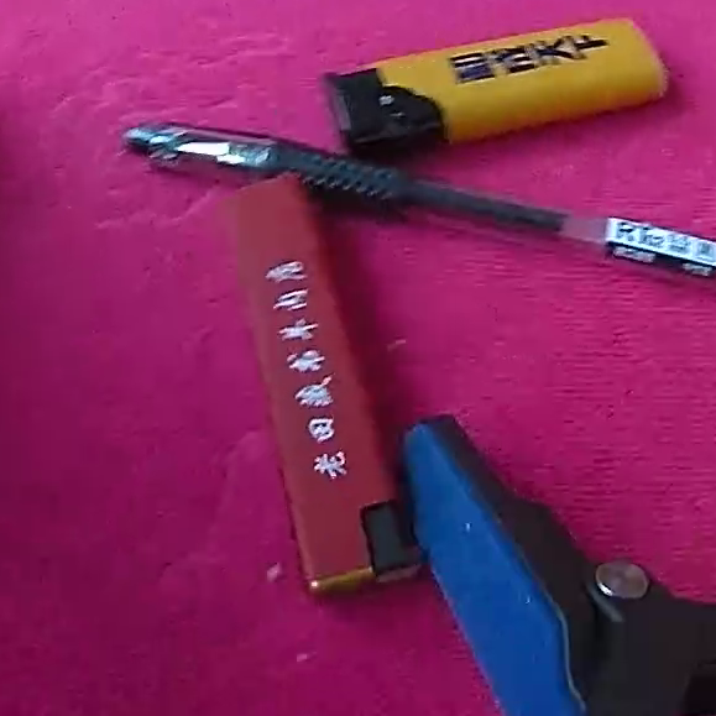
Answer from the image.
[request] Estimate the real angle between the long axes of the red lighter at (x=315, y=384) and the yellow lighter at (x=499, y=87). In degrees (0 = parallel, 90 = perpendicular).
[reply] 87 degrees
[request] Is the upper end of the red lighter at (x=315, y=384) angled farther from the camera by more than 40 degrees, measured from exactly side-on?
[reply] nope
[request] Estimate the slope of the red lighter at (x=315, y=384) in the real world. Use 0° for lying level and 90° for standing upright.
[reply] 1 degree
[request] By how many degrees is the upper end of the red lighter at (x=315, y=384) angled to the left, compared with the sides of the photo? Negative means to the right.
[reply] 14
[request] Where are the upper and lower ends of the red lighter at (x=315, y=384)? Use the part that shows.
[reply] (x=260, y=182) and (x=364, y=586)
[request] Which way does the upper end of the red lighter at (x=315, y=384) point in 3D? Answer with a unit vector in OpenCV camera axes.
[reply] x=-0.27, y=-0.87, z=0.41
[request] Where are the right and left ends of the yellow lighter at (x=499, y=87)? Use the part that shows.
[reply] (x=662, y=54) and (x=334, y=122)
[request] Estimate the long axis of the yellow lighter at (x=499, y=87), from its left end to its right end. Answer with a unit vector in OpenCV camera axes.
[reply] x=0.97, y=-0.21, z=0.09
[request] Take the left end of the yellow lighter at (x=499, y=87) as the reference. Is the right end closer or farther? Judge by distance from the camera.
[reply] farther
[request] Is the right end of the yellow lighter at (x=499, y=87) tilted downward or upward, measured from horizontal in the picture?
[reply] up
